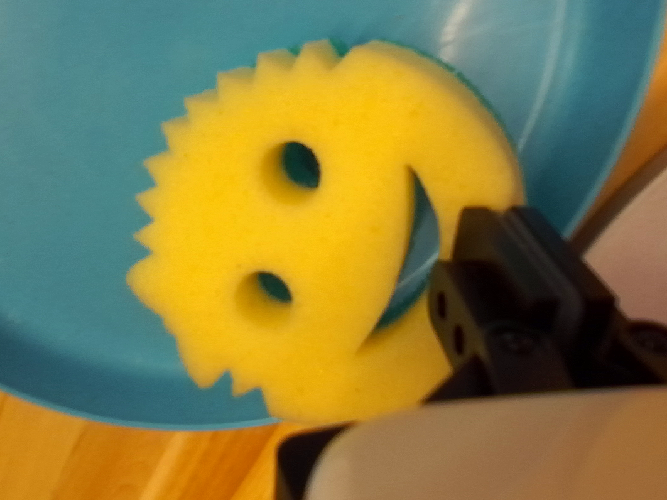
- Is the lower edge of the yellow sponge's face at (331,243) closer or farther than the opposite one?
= Farther
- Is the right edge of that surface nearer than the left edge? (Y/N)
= Y
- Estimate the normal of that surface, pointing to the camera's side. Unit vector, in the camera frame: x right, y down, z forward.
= (-0.21, 0.25, -0.94)
